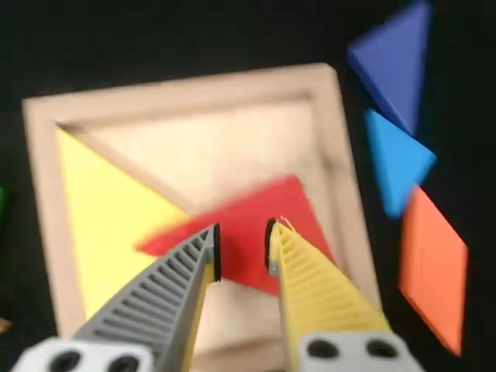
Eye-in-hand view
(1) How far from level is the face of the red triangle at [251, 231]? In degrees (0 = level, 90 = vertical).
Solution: 2°.
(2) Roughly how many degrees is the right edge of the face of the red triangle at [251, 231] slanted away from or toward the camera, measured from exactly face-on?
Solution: Away from the camera by 13°.
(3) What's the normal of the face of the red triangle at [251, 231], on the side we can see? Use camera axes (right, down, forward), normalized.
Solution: x=0.21, y=-0.05, z=-0.98
